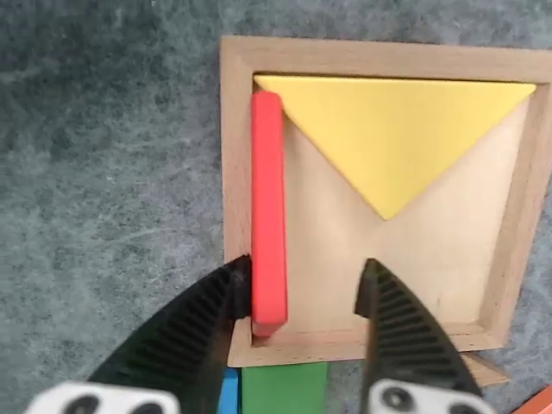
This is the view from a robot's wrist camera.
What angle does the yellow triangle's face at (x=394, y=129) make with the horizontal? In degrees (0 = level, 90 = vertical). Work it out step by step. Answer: Normal (right, down, forward): [0.17, 0.27, -0.95]
Up: [0.15, 0.32, -0.93]
Result: 3°
